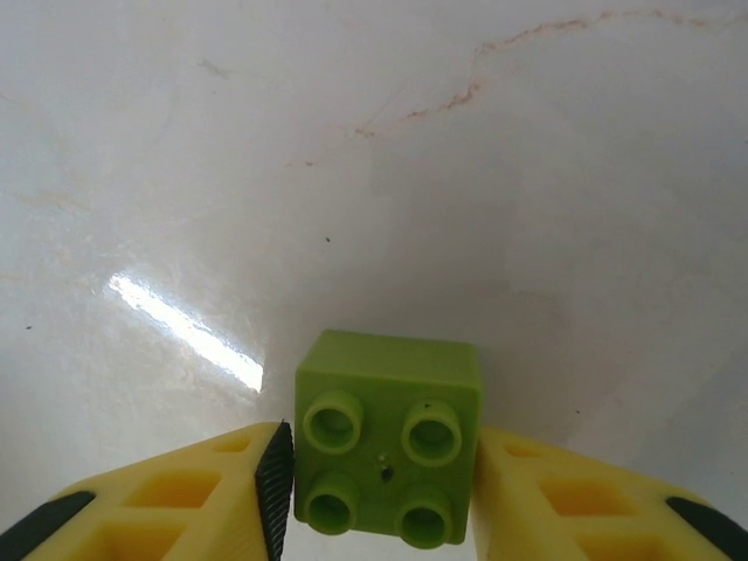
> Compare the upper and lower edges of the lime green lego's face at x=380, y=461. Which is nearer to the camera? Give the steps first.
Normal (right, down, forward): (-0.12, 0.20, -0.97)
Result: Upper
